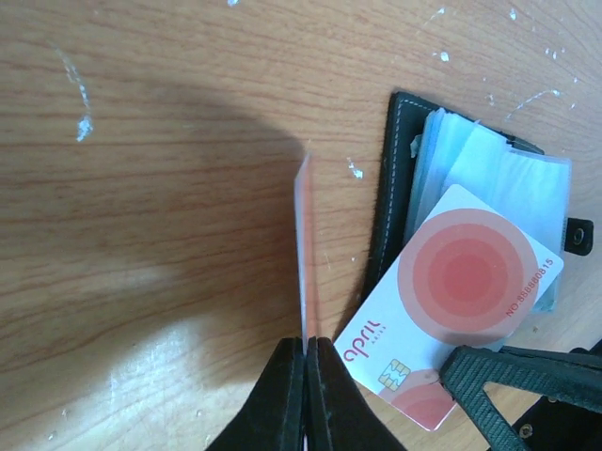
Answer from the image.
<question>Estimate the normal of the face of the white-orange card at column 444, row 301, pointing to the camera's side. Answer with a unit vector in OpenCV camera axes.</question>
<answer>[-0.10, 0.04, -0.99]</answer>
